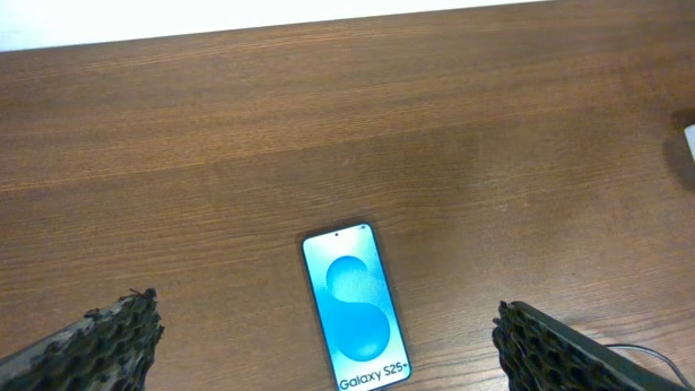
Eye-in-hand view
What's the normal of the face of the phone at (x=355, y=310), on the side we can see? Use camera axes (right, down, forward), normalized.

x=0.13, y=-0.16, z=-0.98

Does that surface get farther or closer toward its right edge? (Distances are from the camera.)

Farther

